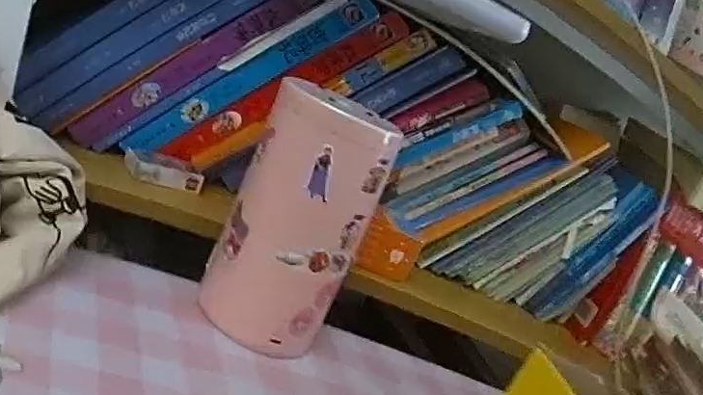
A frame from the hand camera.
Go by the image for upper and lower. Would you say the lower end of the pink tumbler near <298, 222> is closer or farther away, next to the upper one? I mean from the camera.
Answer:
Farther away.
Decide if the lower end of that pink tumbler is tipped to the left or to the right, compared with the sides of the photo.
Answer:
To the left.
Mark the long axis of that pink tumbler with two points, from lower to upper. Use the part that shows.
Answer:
<240, 343> and <350, 101>
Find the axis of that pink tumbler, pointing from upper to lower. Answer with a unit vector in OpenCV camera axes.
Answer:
(-0.44, 0.87, 0.22)
